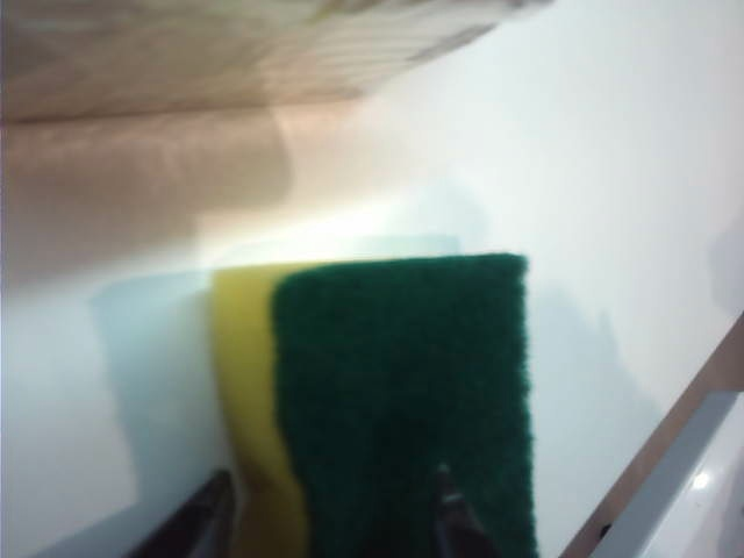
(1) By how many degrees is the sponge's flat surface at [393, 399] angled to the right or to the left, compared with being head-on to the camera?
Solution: 44° to the right
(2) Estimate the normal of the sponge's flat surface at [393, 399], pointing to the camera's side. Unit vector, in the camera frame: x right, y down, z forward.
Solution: x=0.66, y=0.01, z=-0.75
